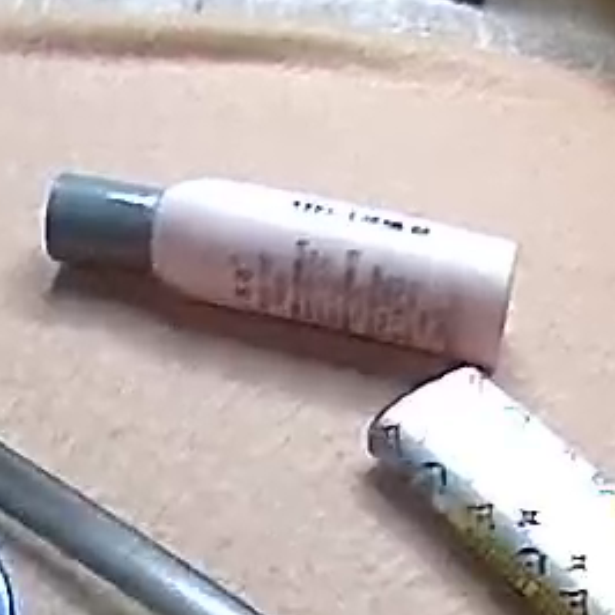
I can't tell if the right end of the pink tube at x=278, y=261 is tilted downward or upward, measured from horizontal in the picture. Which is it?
Down.

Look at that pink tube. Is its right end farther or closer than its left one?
Closer.

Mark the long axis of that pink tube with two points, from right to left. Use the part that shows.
x=511, y=316 and x=42, y=223

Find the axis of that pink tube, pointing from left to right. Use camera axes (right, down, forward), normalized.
x=0.96, y=0.19, z=-0.19

